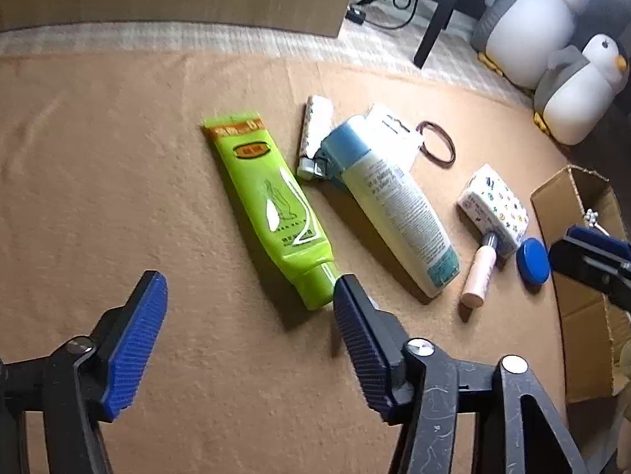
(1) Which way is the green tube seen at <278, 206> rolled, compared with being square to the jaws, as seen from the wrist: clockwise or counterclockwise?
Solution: CCW
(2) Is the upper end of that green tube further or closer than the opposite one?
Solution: further
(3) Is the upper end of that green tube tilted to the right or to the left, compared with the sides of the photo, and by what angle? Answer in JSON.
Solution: {"direction": "left", "degrees": 28}
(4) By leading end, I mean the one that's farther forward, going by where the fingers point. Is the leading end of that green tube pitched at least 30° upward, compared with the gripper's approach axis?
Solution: yes
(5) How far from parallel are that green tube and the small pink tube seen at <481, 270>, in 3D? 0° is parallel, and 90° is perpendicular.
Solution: 63°
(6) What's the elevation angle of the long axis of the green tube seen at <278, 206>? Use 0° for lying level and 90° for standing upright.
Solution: 6°
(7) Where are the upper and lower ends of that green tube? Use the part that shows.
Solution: <226, 109> and <328, 303>
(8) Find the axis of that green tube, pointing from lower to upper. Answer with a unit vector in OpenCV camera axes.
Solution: x=-0.46, y=-0.84, z=0.29
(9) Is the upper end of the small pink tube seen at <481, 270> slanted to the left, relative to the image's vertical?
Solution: no
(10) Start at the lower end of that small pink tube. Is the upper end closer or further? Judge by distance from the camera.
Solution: further
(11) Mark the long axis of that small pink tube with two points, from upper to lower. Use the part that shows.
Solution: <492, 232> and <469, 308>
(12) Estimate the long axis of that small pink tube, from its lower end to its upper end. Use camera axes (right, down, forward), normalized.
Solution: x=0.53, y=-0.65, z=0.54
